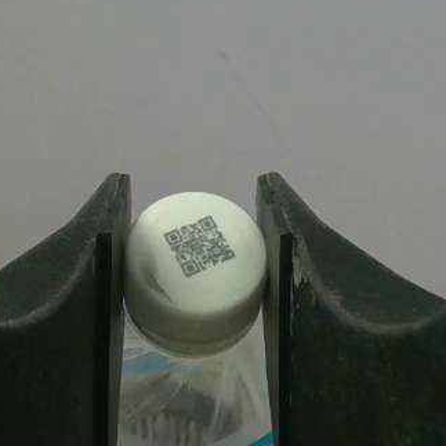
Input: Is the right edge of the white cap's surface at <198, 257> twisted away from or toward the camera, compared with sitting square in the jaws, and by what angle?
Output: 1 degree away.
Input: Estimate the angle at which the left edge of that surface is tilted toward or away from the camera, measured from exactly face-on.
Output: 0 degrees.
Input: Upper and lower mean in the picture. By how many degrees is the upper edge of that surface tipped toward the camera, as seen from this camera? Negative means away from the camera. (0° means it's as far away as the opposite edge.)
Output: -24
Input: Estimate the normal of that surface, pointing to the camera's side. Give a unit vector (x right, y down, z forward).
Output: [0.04, -0.46, -0.89]
